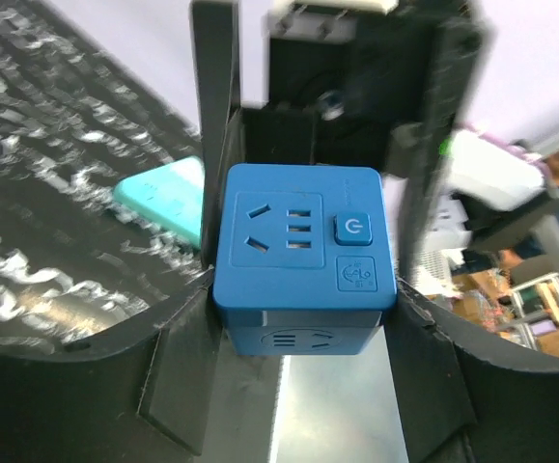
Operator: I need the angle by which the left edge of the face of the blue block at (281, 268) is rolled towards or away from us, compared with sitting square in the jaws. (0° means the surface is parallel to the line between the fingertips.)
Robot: 3 degrees towards us
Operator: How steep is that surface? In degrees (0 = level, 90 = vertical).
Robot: 44 degrees
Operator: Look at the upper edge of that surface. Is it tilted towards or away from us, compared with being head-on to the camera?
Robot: away from us
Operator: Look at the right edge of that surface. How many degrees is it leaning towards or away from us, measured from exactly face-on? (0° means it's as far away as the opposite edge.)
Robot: 0 degrees
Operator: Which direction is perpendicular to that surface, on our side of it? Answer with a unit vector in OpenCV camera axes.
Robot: x=-0.01, y=-0.51, z=-0.86
